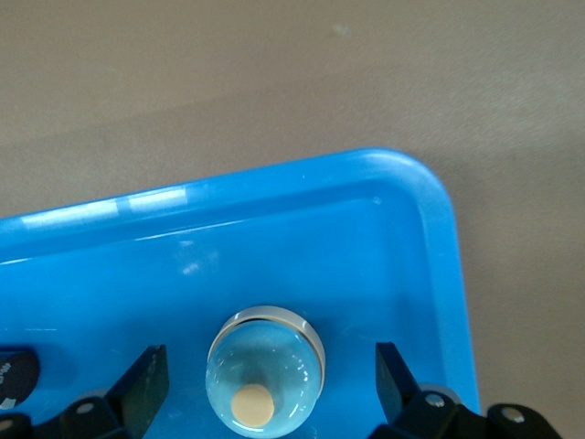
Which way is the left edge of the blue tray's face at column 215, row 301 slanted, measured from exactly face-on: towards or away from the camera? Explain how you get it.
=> Normal (right, down, forward): [-0.09, 0.12, -0.99]
Result: away from the camera
